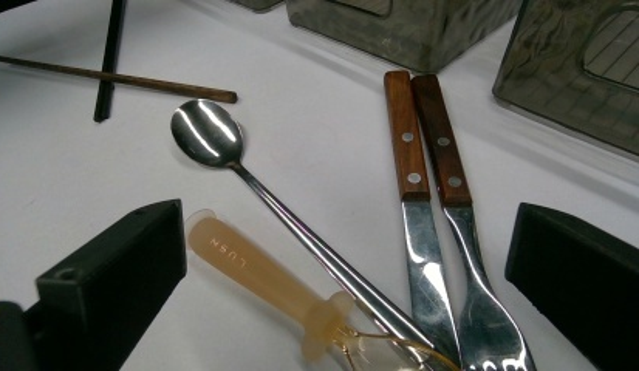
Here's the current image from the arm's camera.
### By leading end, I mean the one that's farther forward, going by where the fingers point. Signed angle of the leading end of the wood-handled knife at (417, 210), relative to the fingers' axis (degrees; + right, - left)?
3

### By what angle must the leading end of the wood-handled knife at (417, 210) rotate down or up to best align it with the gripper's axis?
Turn it down by 37°.

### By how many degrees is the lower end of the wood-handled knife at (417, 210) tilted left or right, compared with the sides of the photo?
Right by 9°.

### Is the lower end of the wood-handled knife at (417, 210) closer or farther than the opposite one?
Closer.

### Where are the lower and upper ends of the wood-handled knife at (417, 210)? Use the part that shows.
(440, 362) and (395, 70)

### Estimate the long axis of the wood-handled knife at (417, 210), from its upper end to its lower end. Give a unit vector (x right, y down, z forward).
[-0.03, 0.82, -0.58]

